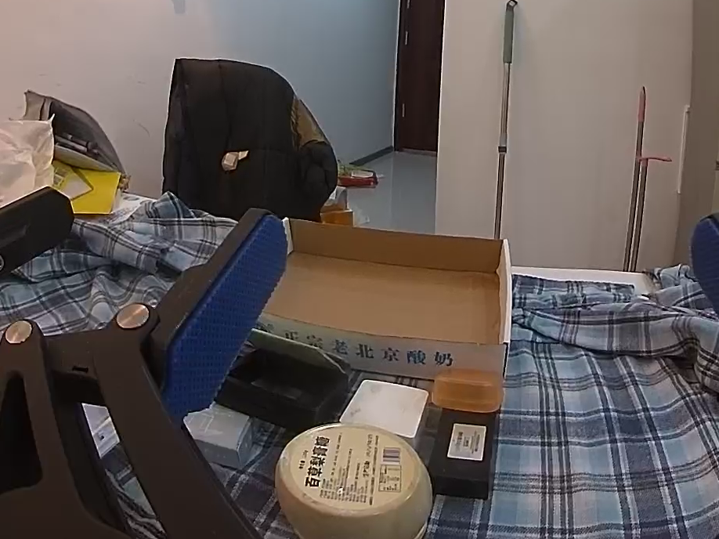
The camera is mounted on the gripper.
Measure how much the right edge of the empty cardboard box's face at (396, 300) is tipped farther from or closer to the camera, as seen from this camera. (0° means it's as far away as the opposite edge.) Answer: 0 deg.
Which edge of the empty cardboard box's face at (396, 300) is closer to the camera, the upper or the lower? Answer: The lower edge.
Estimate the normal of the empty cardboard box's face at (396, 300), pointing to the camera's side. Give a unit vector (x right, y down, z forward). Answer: [-0.02, -0.88, -0.48]
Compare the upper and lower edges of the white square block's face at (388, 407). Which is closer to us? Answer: The lower edge.
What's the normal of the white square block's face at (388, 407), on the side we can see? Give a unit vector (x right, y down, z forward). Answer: [0.01, -0.90, -0.43]
